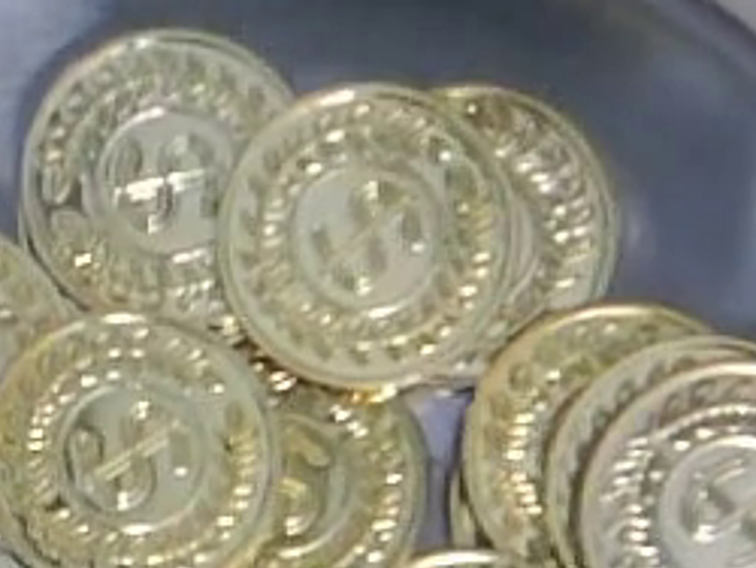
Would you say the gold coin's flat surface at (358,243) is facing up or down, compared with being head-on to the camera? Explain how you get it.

Normal (right, down, forward): [0.12, -0.25, -0.96]
Result: up

